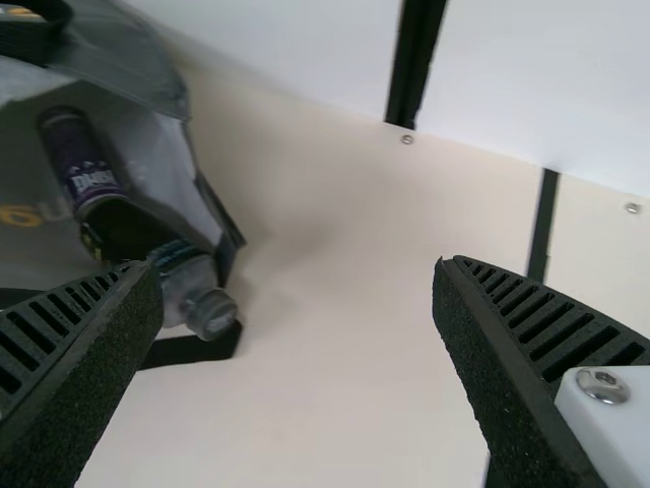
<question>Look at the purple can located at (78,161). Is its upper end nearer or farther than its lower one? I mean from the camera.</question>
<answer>Farther</answer>
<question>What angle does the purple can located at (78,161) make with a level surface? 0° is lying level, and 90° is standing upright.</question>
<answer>1°</answer>
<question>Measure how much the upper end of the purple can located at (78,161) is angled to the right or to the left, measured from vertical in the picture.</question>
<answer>23° left</answer>
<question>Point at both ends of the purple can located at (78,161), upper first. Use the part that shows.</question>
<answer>(54,107) and (100,211)</answer>
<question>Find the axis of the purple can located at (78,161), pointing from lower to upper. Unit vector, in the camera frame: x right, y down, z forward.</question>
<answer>(-0.55, -0.72, 0.43)</answer>
